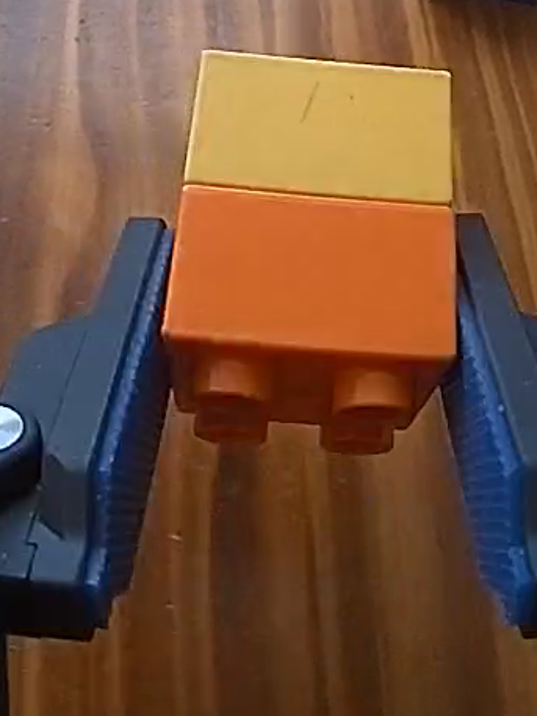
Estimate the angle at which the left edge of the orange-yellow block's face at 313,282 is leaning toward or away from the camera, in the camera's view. 3 deg toward
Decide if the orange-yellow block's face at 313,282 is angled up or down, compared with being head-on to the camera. up
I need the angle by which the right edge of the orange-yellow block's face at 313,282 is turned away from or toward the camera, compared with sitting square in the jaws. 1 deg away
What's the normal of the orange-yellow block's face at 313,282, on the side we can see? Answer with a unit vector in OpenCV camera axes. [0.01, -0.36, -0.93]
